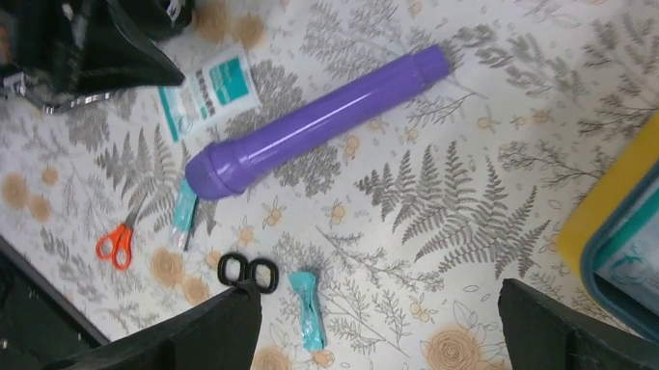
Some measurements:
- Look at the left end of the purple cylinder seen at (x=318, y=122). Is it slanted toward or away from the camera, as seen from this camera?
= Away.
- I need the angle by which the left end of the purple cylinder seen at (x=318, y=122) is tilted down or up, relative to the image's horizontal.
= Down by 28°.
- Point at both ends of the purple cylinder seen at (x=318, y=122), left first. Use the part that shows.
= (x=192, y=189) and (x=444, y=55)
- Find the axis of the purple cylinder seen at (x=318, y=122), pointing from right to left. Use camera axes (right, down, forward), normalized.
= x=-0.86, y=0.43, z=0.27
